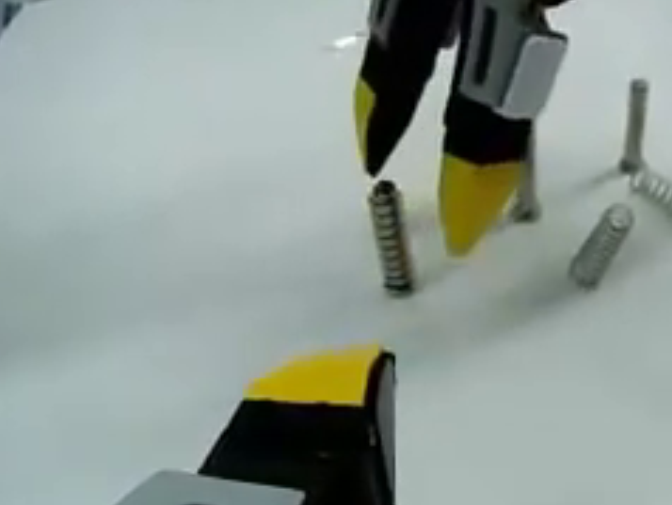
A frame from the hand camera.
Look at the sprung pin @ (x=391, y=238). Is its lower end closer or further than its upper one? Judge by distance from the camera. further
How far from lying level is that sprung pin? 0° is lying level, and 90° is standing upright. 90 degrees
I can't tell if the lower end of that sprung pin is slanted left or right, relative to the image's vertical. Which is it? right
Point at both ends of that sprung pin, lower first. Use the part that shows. (x=402, y=295) and (x=381, y=181)
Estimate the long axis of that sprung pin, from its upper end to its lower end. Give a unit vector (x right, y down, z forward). [0.19, 0.76, 0.62]
